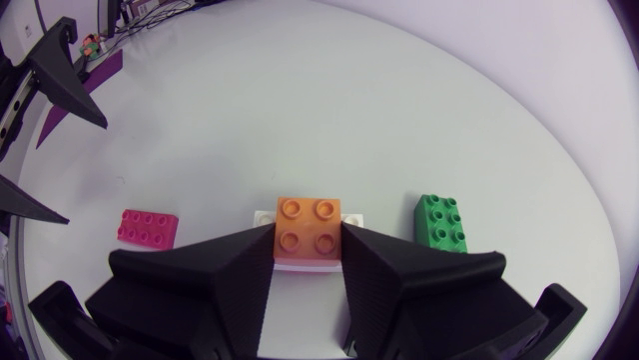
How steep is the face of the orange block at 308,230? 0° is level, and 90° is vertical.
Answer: 5°
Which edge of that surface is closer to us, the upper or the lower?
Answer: lower
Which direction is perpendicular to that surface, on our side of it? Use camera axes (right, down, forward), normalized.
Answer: (0.04, -0.45, -0.89)
